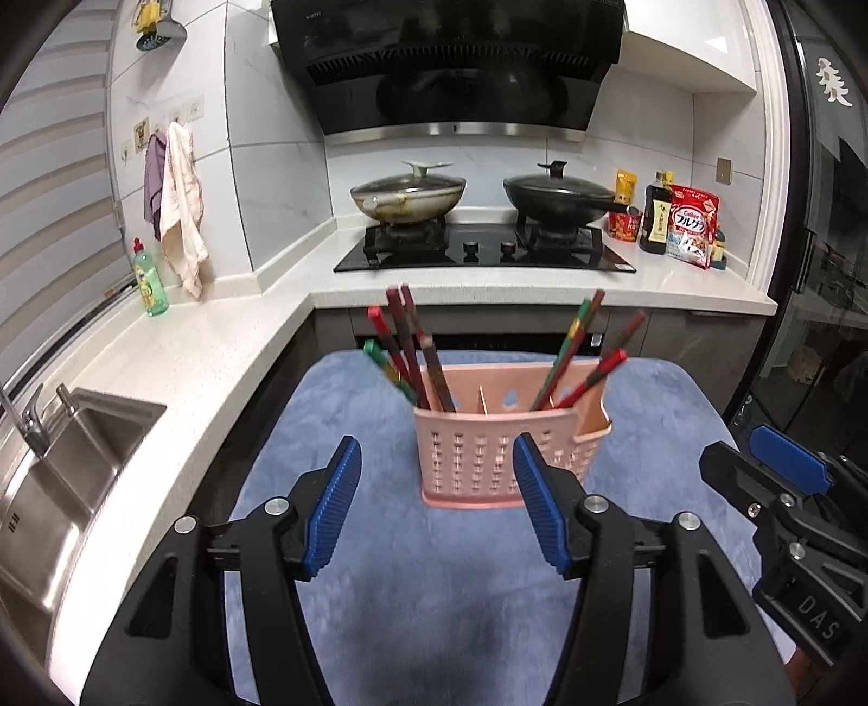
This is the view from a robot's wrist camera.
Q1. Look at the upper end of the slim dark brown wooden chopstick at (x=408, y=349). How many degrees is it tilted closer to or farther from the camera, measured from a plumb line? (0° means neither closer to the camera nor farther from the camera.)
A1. 1 degree closer

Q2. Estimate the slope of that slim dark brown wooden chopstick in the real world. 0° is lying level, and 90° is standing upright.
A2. 82 degrees

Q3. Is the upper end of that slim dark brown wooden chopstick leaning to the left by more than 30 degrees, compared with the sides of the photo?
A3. no

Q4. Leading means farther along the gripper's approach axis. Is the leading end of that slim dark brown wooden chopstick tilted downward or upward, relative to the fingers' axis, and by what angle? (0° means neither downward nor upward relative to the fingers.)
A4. 68 degrees down

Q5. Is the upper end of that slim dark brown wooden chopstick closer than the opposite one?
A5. yes

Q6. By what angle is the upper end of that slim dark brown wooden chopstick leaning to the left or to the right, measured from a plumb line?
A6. 8 degrees left

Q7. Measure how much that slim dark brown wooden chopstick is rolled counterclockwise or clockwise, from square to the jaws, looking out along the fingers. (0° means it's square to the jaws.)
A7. 12 degrees CCW

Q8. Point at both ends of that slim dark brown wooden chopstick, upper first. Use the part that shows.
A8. (x=391, y=287) and (x=425, y=410)

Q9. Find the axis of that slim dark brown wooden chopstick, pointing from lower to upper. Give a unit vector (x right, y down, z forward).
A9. [-0.18, -0.79, -0.59]

